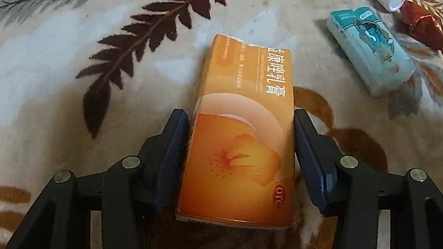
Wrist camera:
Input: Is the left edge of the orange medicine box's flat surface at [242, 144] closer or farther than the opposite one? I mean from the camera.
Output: closer
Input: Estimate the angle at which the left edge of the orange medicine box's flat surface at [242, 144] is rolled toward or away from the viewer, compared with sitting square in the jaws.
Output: 11 deg toward
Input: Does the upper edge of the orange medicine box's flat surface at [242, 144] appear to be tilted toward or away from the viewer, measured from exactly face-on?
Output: away
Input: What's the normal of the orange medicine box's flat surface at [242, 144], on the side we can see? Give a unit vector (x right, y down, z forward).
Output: x=0.14, y=-0.45, z=-0.88
